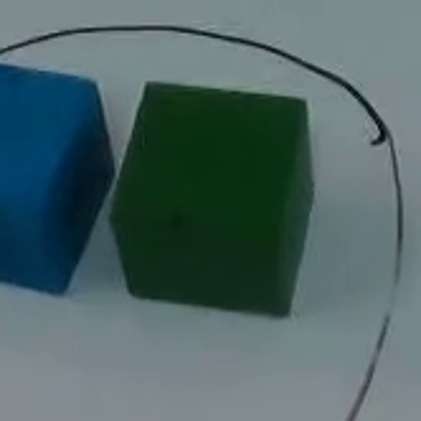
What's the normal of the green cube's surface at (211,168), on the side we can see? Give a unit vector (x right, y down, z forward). (-0.09, -0.54, -0.84)
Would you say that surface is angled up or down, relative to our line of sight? Up
